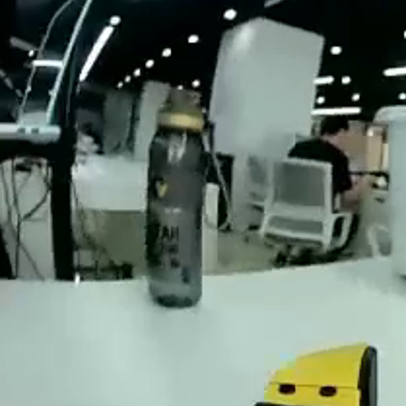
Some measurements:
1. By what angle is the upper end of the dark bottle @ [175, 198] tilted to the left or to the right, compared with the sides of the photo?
2 deg right
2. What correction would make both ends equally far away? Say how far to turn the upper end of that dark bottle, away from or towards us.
turn it 3 deg away from us
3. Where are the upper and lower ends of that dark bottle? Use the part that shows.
[185, 90] and [176, 306]
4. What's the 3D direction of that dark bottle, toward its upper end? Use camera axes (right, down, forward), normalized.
x=0.06, y=-1.00, z=-0.05
